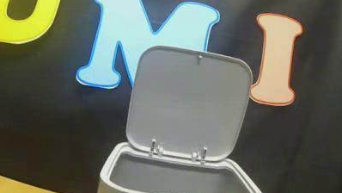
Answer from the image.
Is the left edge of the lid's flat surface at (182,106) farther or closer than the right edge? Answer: Closer
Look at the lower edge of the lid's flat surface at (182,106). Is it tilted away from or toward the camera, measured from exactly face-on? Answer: Away
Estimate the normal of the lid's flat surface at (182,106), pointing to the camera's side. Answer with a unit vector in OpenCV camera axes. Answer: [0.16, 0.21, -0.96]
